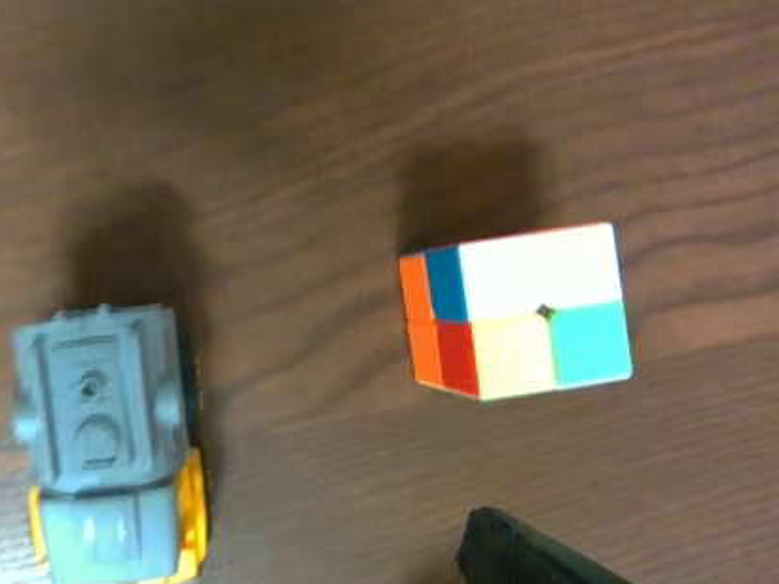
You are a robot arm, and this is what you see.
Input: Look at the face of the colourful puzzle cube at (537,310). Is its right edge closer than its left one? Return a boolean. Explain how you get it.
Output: Normal (right, down, forward): [0.34, -0.02, -0.94]
Result: false
